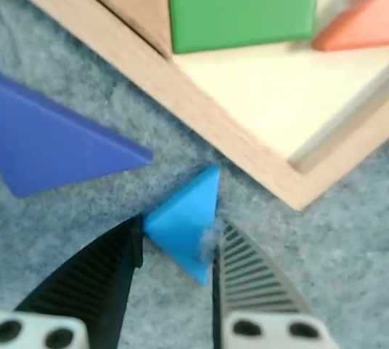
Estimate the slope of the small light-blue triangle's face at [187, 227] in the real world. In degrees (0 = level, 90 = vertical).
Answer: 1 degree
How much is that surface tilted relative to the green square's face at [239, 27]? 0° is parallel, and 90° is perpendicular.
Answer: 0 degrees
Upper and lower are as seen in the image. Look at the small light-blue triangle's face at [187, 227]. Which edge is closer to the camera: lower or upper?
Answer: Upper
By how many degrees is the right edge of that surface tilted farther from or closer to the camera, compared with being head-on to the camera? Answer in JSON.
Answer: {"direction": "farther", "degrees": 3}
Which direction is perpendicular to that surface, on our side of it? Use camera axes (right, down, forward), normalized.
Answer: x=0.06, y=0.45, z=-0.89
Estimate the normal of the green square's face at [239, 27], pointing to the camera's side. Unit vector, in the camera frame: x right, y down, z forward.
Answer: x=0.06, y=0.45, z=-0.89
